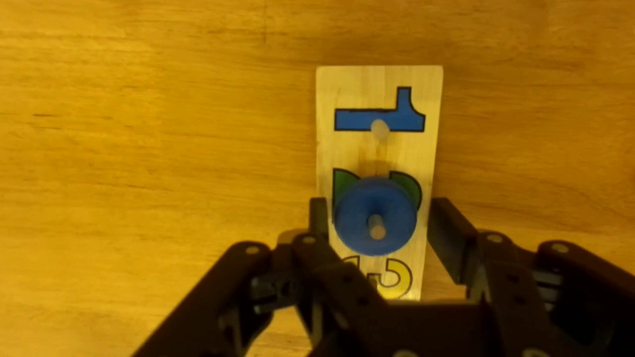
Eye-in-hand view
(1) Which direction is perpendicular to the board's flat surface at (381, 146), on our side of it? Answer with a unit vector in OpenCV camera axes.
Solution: x=-0.08, y=0.27, z=-0.96
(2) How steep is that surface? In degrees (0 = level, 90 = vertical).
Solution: 3 degrees
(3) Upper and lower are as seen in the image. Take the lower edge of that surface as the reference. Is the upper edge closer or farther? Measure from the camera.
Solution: Closer
